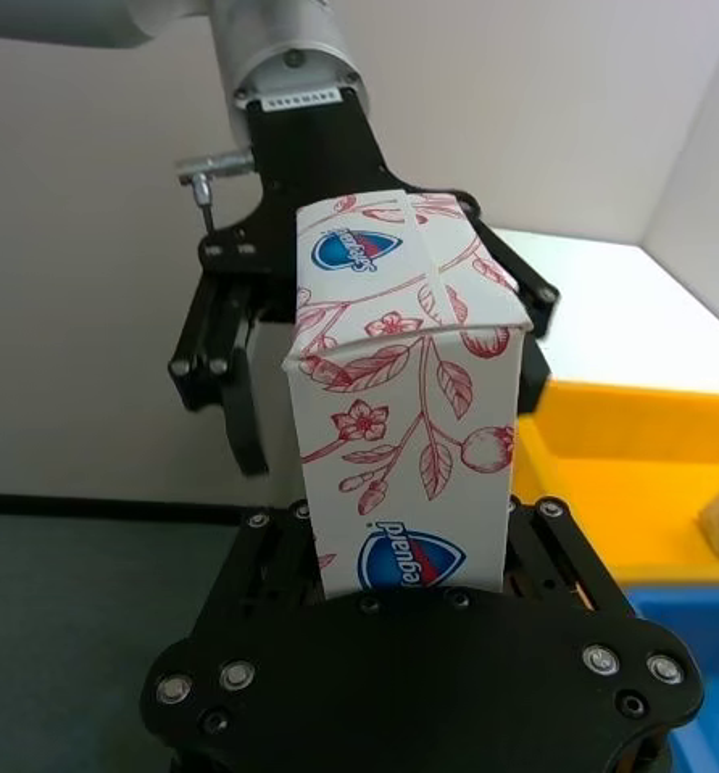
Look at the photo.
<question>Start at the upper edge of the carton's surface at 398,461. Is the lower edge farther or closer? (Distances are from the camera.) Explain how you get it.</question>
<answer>Normal (right, down, forward): x=0.03, y=0.52, z=-0.85
Result: Farther.</answer>
